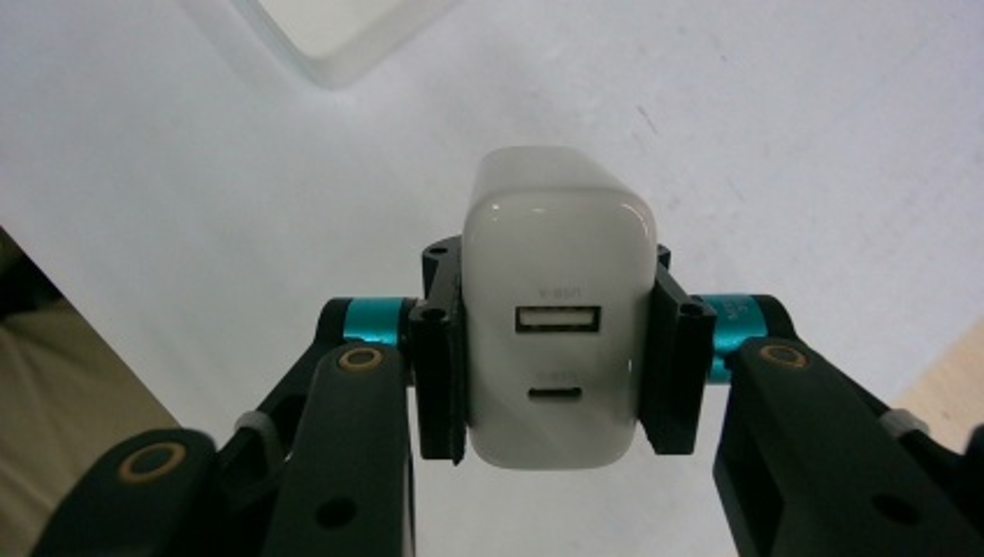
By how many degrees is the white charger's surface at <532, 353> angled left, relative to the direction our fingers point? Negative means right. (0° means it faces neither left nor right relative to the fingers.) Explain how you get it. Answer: Normal (right, down, forward): [0.00, 0.31, -0.95]
Fingers: [-0.01, -0.30, 0.96]
Result: 0
